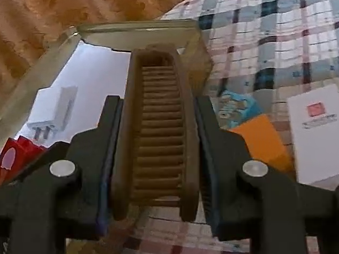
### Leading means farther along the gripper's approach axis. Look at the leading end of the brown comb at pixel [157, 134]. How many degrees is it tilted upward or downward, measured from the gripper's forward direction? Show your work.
Ends: upper [155, 46]; lower [158, 222]
Axis, lower to upper (right, down, forward): x=-0.04, y=-0.76, z=0.65
Fingers: x=-0.04, y=-0.55, z=0.83
Result: Upward by 16°.

